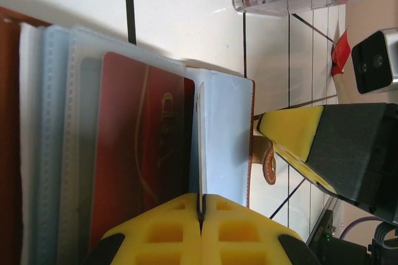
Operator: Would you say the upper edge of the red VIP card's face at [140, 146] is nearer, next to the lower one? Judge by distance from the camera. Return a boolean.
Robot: True
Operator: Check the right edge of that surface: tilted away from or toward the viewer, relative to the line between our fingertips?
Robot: Away.
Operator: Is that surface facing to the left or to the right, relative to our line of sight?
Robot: Right.
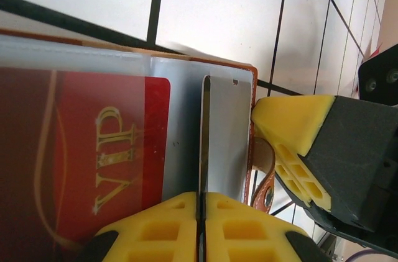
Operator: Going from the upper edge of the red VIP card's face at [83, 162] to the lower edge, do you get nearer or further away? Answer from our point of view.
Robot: Further away.
